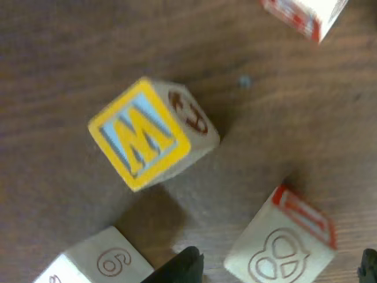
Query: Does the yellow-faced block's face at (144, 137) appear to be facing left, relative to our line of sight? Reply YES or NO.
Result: YES
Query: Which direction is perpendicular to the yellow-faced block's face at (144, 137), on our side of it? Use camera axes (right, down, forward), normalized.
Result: [-0.41, 0.09, -0.91]
